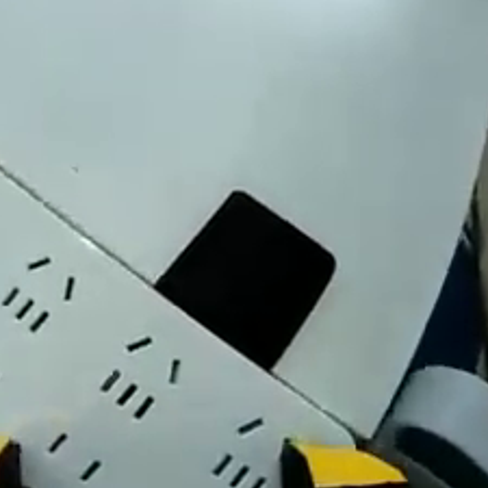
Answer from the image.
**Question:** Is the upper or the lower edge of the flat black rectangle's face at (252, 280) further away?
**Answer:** The upper edge.

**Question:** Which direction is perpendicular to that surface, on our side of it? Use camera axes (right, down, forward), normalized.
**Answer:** x=0.23, y=-0.43, z=-0.87

